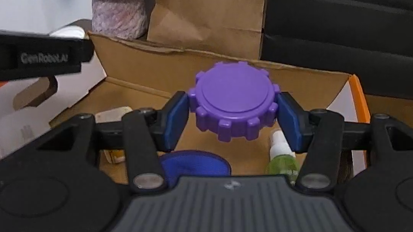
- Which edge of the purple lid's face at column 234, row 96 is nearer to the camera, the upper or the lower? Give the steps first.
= Normal (right, down, forward): [-0.03, -0.55, -0.83]
Result: Lower
